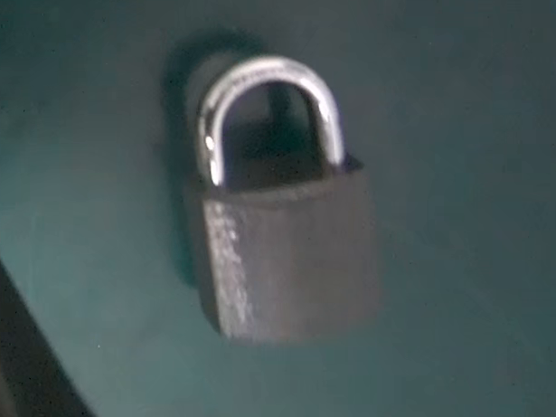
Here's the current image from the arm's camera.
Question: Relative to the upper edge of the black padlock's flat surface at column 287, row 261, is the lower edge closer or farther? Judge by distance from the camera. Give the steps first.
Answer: Normal (right, down, forward): [0.45, 0.47, -0.76]
Result: farther

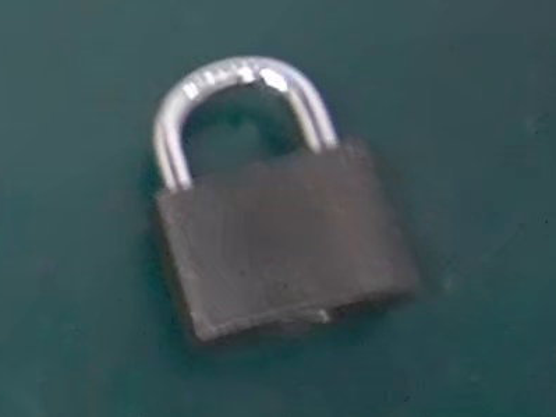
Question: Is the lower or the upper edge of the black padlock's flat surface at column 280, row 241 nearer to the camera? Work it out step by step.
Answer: Normal (right, down, forward): [0.16, -0.42, -0.89]
Result: lower

